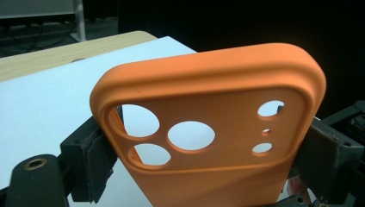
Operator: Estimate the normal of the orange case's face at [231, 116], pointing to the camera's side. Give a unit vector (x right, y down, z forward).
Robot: [-0.03, 0.62, -0.78]
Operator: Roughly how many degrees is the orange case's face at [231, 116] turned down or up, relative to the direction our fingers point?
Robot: Down by 21°.
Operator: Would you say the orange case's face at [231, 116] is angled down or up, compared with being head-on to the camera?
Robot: Down.
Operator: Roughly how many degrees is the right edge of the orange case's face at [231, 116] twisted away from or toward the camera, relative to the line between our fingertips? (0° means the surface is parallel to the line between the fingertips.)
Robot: Toward the camera by 2°.
